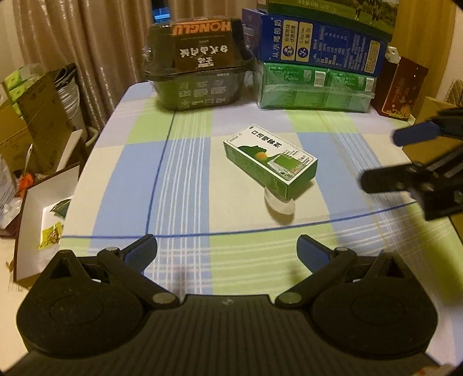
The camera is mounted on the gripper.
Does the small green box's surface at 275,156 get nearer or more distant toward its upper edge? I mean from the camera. More distant
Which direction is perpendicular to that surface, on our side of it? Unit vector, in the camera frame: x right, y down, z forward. [-0.16, -0.62, -0.77]
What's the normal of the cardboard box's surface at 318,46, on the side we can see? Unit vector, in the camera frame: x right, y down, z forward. [0.09, 0.76, -0.65]
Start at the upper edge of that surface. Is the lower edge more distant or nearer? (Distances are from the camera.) More distant
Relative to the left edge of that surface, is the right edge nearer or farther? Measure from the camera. Farther
